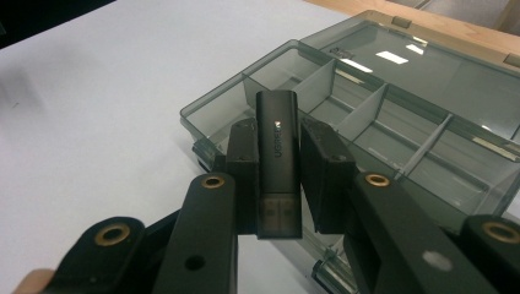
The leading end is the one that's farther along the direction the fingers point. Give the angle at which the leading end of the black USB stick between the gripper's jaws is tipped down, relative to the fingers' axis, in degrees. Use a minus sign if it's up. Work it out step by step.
Ends: upper x=275, y=91; lower x=283, y=238
Axis, lower to upper (right, down, forward): [-0.02, -0.93, 0.37]
Fingers: [-0.01, -0.31, 0.95]
Result: -50

